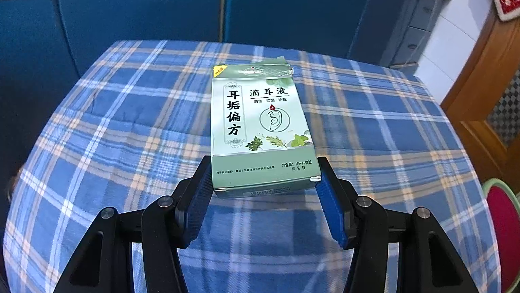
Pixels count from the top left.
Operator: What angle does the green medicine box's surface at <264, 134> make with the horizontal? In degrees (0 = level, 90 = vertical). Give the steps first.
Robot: Normal (right, down, forward): (0.02, -0.45, -0.89)
Up: (0.09, -0.57, -0.82)
Result: 9°
